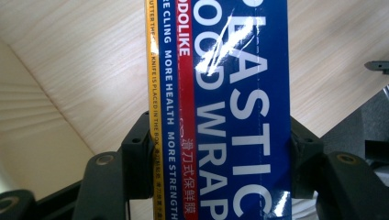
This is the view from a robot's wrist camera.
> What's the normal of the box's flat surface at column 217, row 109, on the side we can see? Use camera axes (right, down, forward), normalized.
[0.03, 0.02, -1.00]
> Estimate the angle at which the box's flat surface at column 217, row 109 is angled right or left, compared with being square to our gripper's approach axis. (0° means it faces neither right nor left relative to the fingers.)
Right by 2°.
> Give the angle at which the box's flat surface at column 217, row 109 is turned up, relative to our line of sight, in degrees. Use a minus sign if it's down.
-1
